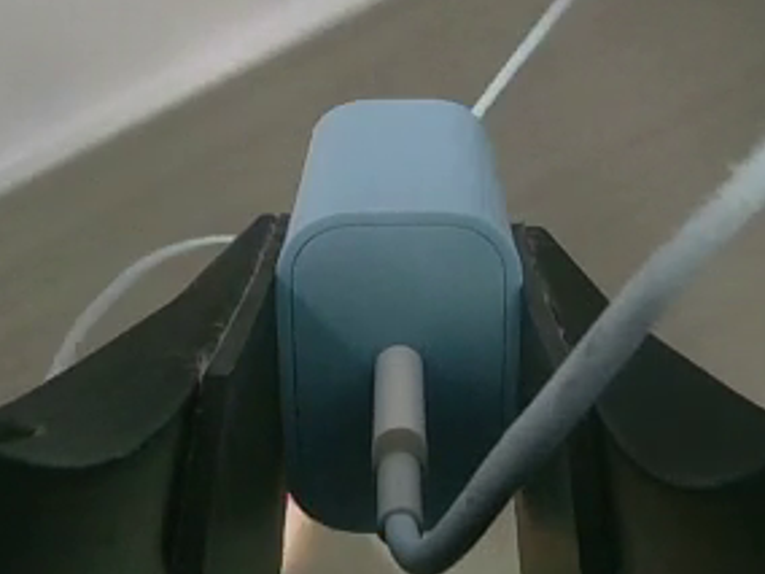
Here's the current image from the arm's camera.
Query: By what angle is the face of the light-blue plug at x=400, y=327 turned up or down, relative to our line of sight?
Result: Down by 23°.
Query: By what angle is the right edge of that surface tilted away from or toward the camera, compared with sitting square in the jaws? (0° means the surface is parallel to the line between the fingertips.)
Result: Toward by 1°.
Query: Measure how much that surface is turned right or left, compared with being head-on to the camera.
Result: Left by 2°.
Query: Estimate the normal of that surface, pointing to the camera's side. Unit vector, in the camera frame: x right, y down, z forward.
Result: [-0.05, 0.36, -0.93]
